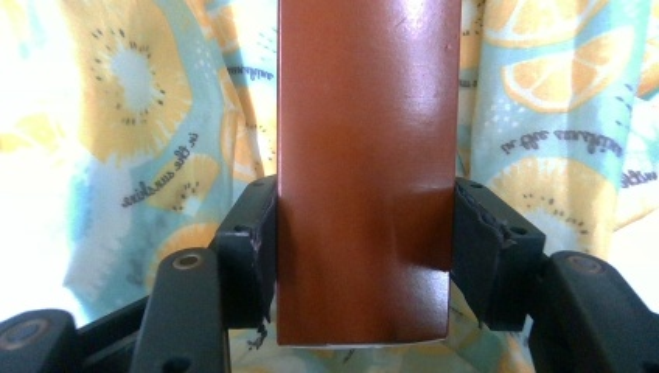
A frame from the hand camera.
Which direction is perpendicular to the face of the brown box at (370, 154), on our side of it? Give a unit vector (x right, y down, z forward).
x=0.03, y=-0.02, z=-1.00
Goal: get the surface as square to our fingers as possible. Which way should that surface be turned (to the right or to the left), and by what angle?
turn it to the left by 2°
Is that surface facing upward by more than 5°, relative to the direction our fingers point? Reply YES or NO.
YES
